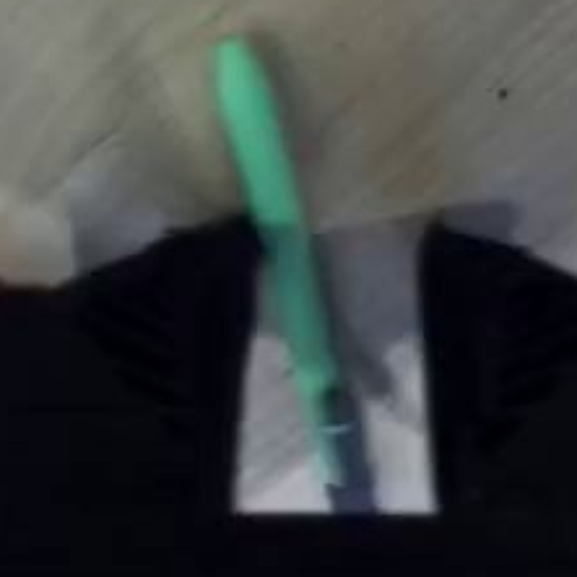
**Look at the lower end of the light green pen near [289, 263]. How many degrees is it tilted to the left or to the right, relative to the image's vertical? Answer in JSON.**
{"direction": "right", "degrees": 14}

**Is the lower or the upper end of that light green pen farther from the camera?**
lower

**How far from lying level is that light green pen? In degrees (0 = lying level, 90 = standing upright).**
1 degree

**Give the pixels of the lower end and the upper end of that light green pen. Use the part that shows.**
[346, 499] and [235, 38]

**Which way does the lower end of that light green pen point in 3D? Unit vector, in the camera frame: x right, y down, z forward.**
(0.20, 0.81, 0.55)

